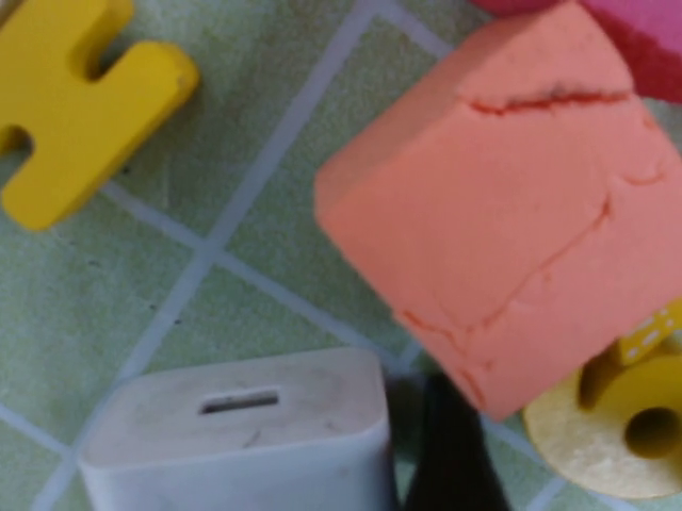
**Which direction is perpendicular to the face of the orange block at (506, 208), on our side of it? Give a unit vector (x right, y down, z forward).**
(0.00, 0.26, -0.97)

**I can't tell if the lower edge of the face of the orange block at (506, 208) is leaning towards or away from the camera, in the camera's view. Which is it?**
Away

